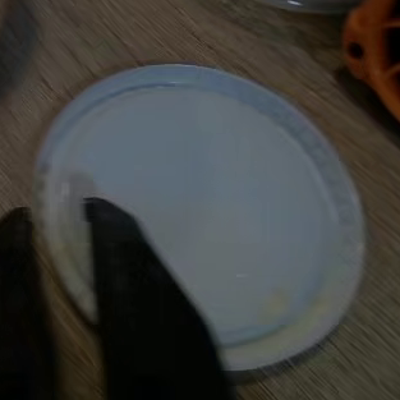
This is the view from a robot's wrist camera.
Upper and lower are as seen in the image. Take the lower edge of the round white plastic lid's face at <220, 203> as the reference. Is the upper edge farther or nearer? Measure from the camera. farther
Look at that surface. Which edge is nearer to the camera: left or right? left
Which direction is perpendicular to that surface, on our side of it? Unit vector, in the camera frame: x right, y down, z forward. x=0.30, y=-0.38, z=-0.87
